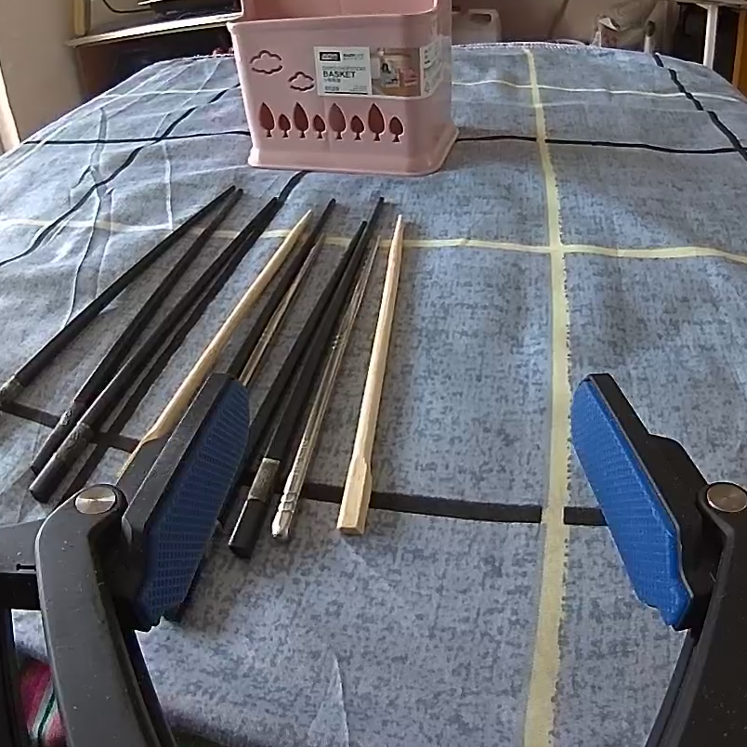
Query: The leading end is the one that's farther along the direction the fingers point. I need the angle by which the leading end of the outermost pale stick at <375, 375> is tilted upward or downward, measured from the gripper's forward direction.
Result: 17° up
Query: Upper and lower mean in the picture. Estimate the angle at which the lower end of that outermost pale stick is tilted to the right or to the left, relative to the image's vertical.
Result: 10° left
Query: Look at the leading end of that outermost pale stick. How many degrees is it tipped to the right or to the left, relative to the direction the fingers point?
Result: 5° right
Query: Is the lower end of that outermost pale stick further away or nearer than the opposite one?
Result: nearer
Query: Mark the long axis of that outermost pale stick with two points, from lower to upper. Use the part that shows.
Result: <349, 533> and <402, 215>
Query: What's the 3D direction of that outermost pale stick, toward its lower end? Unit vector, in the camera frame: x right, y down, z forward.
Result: (-0.12, 0.71, -0.69)
